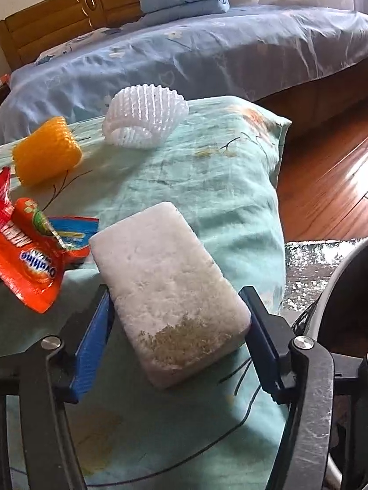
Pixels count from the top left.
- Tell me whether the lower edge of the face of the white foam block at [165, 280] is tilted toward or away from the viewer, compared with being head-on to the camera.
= Toward the viewer.
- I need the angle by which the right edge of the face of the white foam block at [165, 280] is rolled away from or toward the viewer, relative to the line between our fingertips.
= Toward the viewer by 8 degrees.
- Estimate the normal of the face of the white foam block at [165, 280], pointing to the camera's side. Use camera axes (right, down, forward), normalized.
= x=-0.11, y=-0.55, z=-0.83
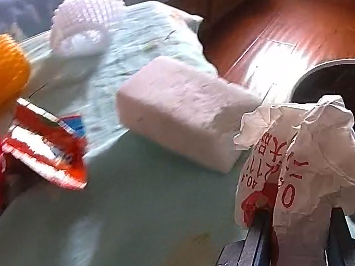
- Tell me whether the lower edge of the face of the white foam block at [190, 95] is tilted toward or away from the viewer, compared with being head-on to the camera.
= Toward the viewer.
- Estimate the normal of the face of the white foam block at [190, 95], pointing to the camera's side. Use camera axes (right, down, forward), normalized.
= x=-0.03, y=-0.65, z=-0.76
